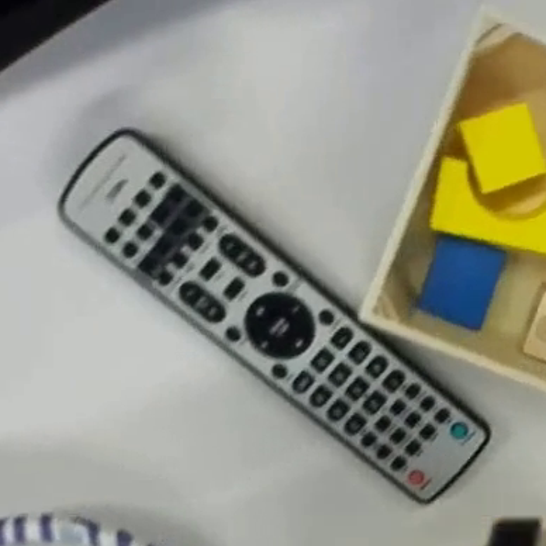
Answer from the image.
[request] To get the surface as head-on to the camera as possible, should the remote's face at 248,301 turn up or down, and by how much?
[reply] Turn it up by 12°.
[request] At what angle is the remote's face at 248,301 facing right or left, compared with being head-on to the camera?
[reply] Left by 17°.
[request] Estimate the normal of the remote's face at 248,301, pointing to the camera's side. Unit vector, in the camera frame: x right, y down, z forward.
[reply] x=-0.27, y=0.17, z=-0.95
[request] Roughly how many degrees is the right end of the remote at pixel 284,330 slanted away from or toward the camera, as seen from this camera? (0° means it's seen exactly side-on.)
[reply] Toward the camera by 1°.
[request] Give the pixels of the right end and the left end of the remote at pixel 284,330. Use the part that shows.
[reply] 459,478 and 83,160
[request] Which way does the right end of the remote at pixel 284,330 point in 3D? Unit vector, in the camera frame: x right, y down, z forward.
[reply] x=0.74, y=0.67, z=-0.06
